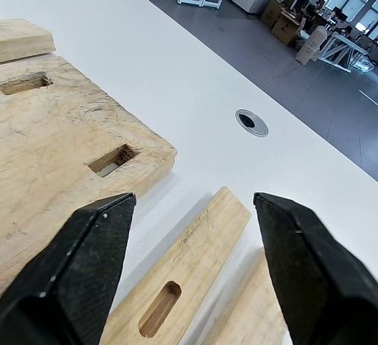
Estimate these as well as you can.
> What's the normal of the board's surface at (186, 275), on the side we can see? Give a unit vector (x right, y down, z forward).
(0.37, -0.61, -0.71)
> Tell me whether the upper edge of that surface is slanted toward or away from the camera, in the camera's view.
away
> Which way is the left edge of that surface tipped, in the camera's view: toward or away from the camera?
toward
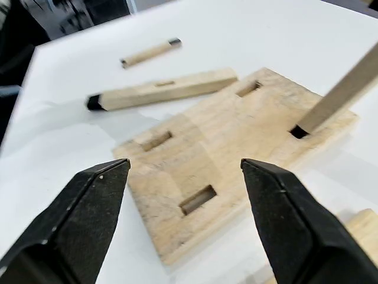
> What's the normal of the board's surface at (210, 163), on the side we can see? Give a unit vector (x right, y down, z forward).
(-0.14, -0.61, -0.78)
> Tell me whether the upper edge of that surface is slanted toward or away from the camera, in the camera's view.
away
